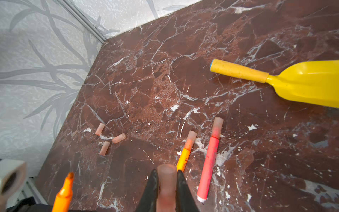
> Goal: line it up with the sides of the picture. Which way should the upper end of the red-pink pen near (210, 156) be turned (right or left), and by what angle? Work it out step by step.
Ends: upper (219, 117); lower (201, 202)
Result: turn it left by 12 degrees
